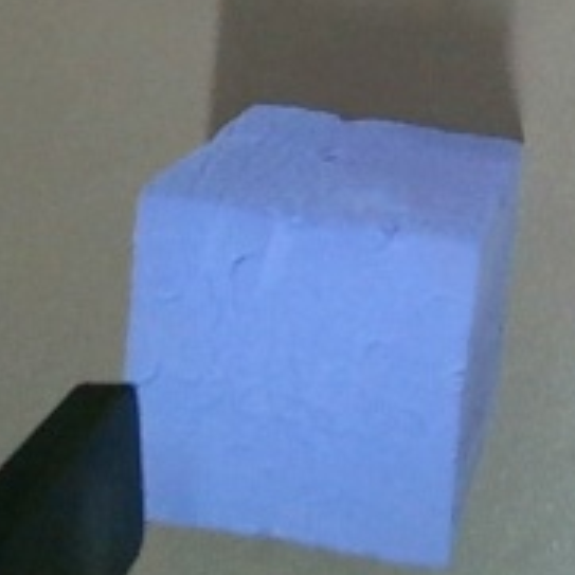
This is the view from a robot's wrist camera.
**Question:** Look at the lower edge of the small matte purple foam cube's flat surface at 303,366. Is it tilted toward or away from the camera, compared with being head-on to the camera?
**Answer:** away

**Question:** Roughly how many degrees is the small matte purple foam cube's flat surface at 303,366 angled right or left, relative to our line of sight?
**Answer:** left by 17 degrees

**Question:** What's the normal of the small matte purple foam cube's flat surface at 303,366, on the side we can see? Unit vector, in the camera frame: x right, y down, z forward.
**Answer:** [-0.29, 0.33, -0.90]

